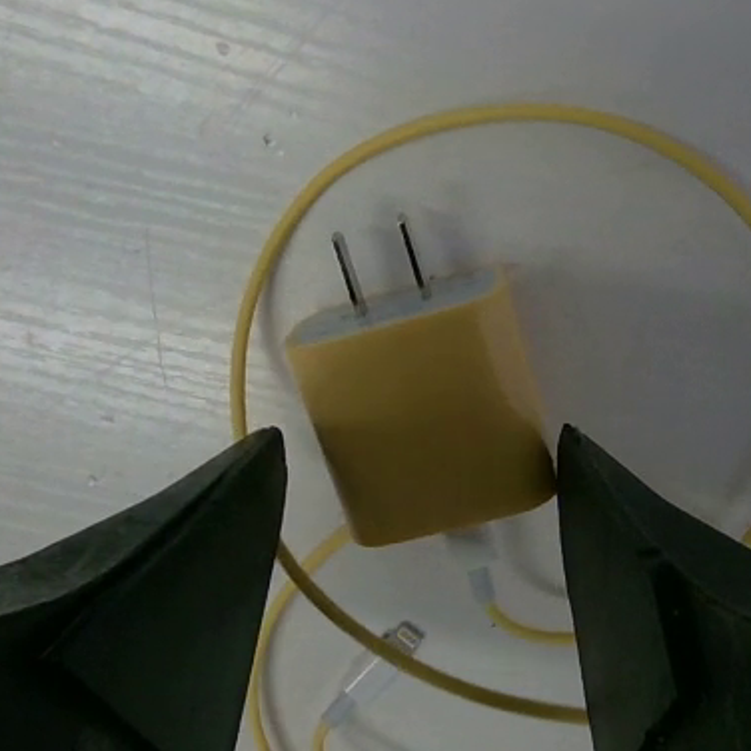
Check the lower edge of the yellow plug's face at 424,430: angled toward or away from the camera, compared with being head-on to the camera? away
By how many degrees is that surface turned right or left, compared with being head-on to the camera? 3° left
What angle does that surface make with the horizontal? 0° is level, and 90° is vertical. 2°
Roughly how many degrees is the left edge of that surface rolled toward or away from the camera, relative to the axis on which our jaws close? 1° away
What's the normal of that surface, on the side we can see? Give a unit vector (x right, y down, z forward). (-0.11, 0.34, -0.93)
